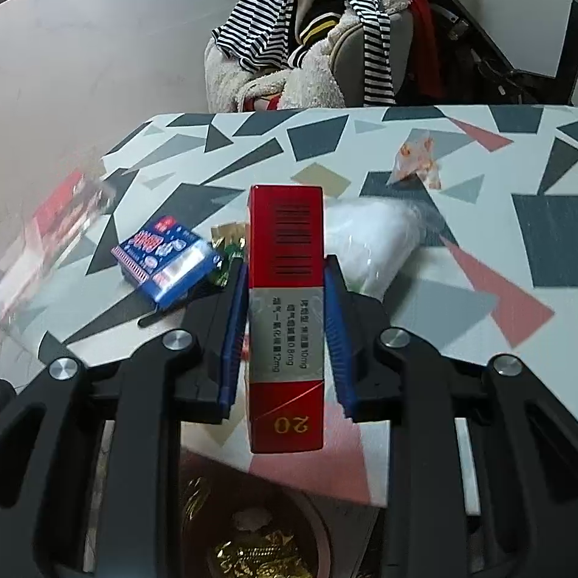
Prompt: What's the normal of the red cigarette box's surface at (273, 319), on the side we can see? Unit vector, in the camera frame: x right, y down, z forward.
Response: x=0.11, y=0.03, z=-0.99

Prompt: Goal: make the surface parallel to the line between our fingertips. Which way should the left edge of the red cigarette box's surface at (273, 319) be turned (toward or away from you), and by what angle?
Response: Turn it away from me by 5 degrees

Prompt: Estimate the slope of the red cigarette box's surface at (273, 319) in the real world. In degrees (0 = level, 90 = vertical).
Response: 47 degrees

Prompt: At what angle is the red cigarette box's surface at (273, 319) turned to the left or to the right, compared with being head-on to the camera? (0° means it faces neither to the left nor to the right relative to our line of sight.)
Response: To the right by 4 degrees

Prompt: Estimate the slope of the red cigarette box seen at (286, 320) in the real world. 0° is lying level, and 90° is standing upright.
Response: 43 degrees

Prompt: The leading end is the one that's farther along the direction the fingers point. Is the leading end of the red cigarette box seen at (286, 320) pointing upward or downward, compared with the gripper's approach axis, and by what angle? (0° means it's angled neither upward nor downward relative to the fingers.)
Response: Upward by 60 degrees

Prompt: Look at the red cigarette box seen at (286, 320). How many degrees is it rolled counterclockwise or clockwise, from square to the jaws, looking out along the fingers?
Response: 0 degrees

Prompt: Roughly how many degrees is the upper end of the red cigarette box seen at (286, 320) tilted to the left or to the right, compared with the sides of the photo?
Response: 0 degrees

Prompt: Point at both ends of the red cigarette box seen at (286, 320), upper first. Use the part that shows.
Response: (285, 184) and (287, 454)

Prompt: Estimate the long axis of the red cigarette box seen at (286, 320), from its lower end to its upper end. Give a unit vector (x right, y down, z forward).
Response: x=-0.01, y=-1.00, z=-0.03

